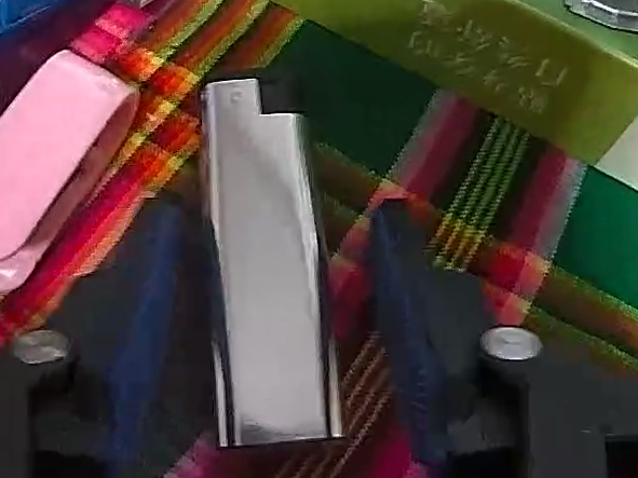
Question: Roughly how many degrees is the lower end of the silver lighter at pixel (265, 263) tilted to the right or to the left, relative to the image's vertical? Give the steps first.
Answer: Ends: lower (279, 447); upper (252, 77)
Result: Right by 4 degrees

